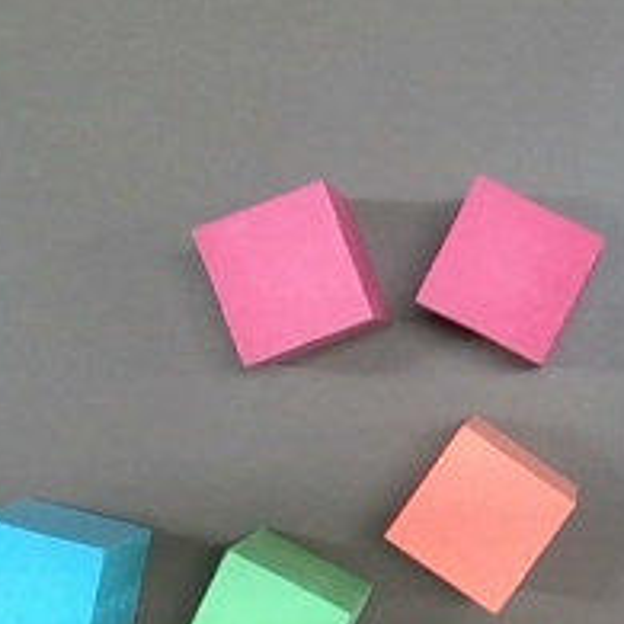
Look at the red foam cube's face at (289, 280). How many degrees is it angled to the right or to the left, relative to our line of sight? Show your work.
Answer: Normal (right, down, forward): (-0.23, -0.02, -0.97)
Result: Left by 14°.
